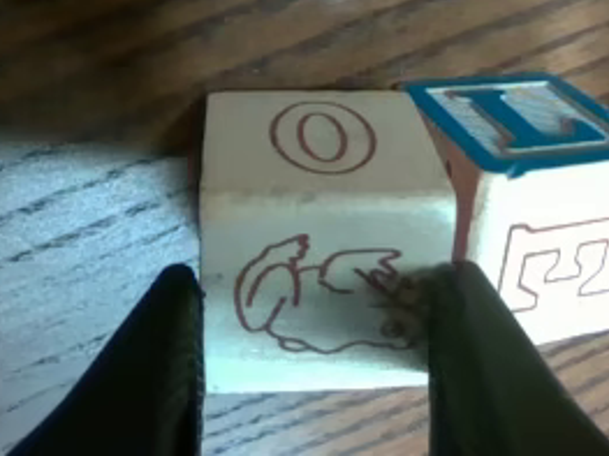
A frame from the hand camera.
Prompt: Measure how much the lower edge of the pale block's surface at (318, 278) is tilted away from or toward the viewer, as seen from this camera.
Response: 32° away from the viewer

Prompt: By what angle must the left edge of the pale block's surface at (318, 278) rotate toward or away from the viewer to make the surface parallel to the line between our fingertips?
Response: turn it 4° away from the viewer

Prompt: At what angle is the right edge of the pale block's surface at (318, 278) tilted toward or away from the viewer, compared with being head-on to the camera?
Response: 6° away from the viewer

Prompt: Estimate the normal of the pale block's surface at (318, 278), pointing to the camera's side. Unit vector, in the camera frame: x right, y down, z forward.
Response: [0.07, 0.47, -0.88]

